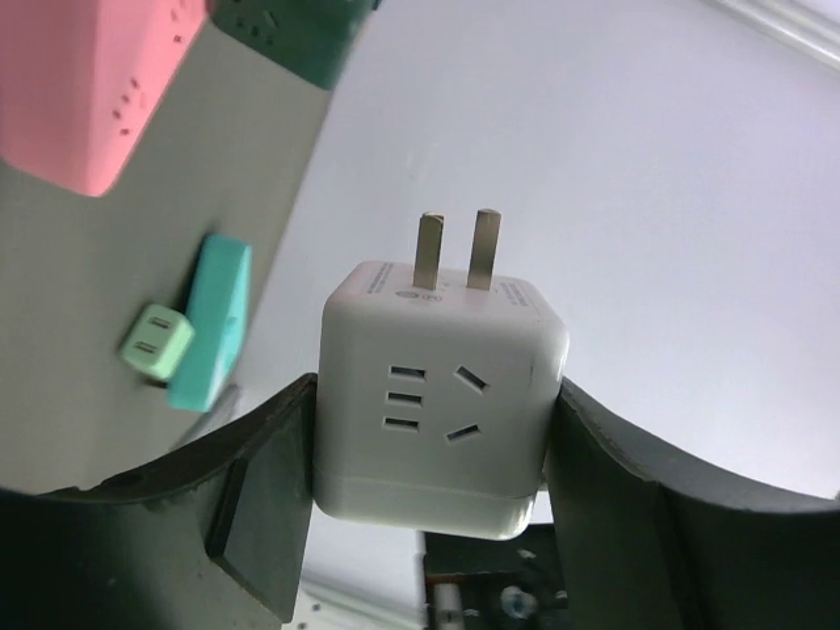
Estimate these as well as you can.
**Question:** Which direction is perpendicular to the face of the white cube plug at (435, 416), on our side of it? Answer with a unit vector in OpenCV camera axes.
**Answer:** x=-0.02, y=0.21, z=-0.98

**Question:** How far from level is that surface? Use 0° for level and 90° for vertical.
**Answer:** 89°

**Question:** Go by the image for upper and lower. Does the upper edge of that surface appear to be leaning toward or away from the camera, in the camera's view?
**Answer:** toward

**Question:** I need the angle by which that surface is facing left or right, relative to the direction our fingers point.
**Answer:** 1° right

